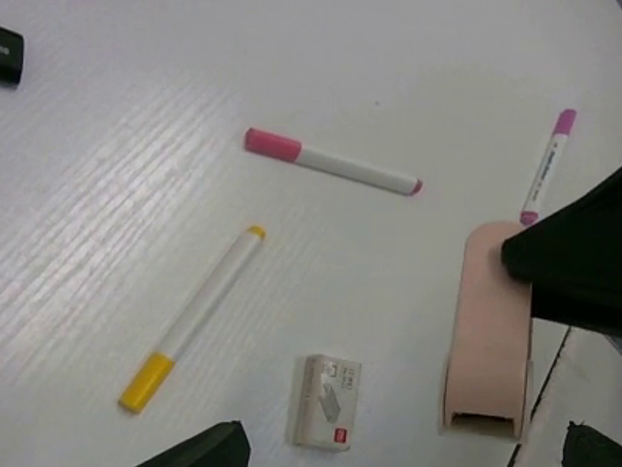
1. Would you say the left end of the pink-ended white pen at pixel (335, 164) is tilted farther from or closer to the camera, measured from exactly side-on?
Closer to the camera
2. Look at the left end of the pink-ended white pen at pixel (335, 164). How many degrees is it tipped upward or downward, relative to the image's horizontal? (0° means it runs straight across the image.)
Upward by 17°
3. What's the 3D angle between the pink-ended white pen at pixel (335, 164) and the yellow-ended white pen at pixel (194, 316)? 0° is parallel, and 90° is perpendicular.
59°
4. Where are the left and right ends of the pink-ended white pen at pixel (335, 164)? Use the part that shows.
(245, 138) and (420, 189)
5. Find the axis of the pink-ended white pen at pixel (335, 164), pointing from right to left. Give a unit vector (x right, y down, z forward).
(-0.89, -0.18, -0.41)
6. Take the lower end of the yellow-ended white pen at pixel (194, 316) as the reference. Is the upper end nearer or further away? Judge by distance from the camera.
Further away
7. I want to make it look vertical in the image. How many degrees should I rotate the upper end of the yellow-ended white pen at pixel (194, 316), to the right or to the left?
Turn it to the left by 36°
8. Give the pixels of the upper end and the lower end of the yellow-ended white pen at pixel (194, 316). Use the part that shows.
(259, 227) and (127, 409)
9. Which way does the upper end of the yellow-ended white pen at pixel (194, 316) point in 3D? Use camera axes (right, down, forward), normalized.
(0.49, -0.71, 0.50)
